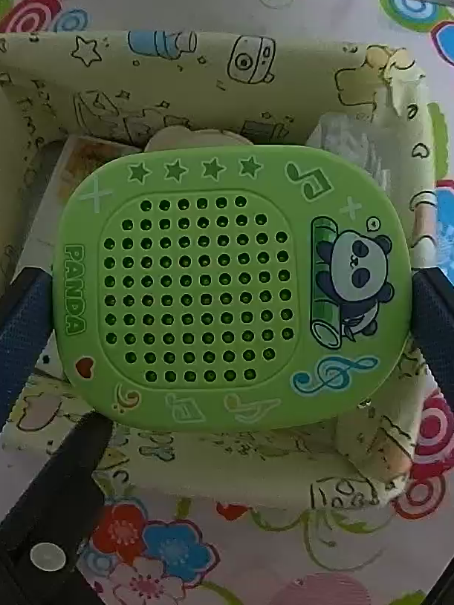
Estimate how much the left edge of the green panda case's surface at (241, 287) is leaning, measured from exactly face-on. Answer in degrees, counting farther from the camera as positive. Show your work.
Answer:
Normal (right, down, forward): (-0.02, 0.02, -1.00)
Result: 0
